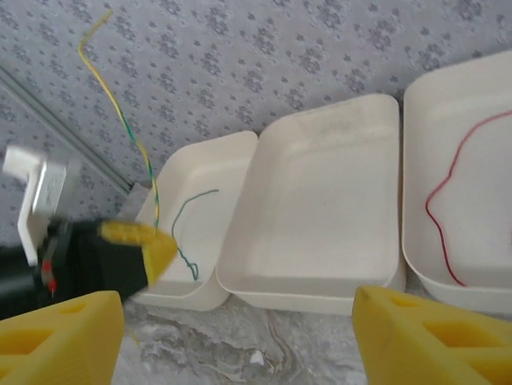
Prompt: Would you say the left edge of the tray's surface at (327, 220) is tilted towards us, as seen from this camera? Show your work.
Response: Normal (right, down, forward): [-0.47, -0.61, -0.64]
Result: no

